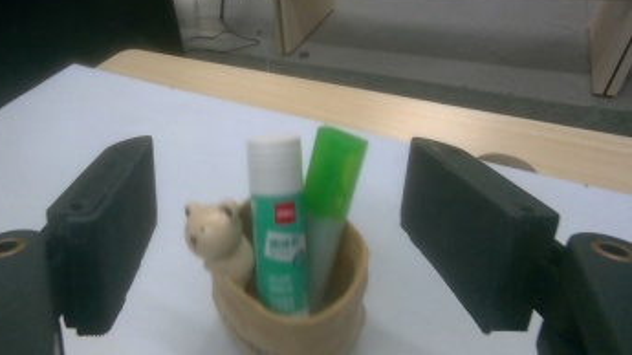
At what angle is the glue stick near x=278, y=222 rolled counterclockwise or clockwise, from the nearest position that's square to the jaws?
4° counterclockwise
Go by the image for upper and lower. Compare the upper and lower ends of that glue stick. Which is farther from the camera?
Lower
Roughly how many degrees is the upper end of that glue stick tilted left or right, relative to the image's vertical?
3° left
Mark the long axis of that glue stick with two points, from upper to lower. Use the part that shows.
x=274, y=137 and x=282, y=314
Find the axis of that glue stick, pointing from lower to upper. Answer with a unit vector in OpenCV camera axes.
[-0.03, -0.98, -0.19]
